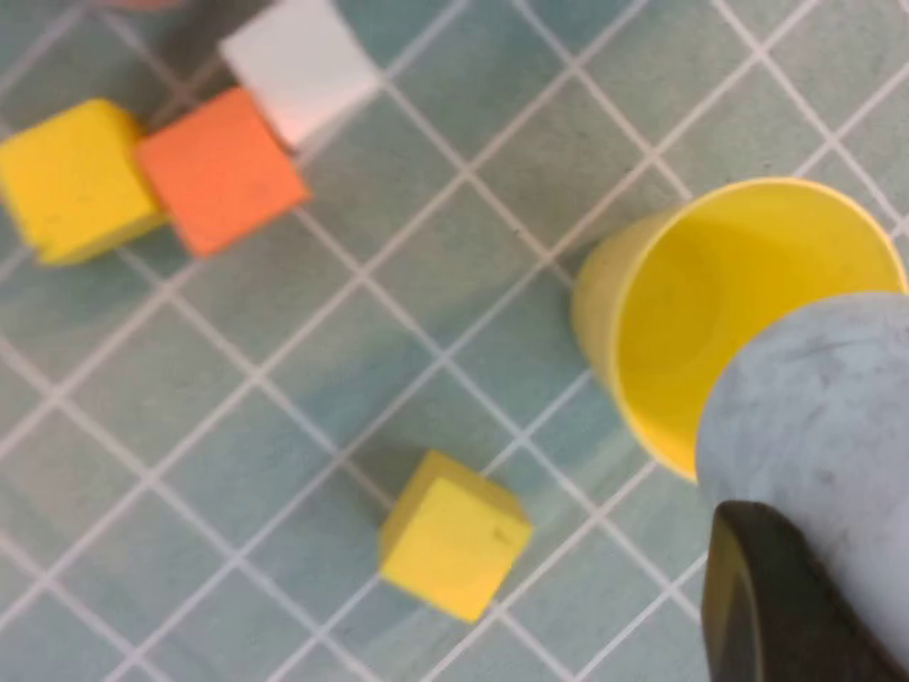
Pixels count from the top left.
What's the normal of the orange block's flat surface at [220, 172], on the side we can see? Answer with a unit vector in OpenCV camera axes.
[0.11, 0.09, -0.99]
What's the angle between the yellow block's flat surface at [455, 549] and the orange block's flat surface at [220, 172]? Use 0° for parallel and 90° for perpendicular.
1°.
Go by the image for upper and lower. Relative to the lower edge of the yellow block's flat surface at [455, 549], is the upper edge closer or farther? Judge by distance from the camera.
Closer.
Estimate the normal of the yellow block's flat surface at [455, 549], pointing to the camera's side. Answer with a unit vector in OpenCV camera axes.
[0.12, 0.10, -0.99]
